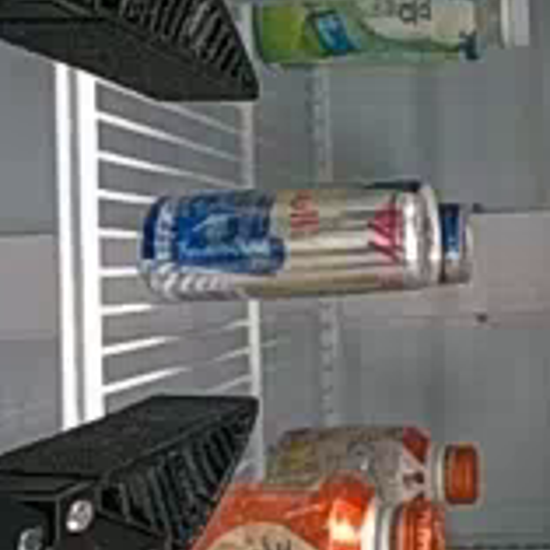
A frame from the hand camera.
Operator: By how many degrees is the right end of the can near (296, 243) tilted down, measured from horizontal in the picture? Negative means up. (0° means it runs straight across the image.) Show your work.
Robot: Ends: right (437, 236); left (140, 251)
Result: -3
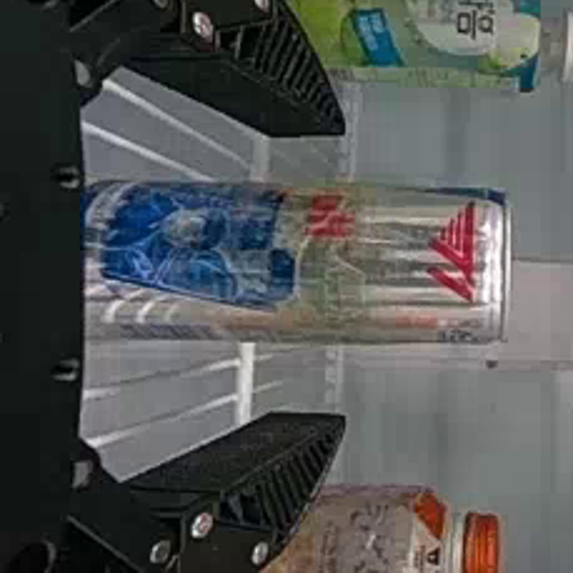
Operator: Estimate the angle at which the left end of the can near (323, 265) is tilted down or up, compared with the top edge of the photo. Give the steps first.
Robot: Ends: left (82, 257); right (509, 272)
Result: 2° up
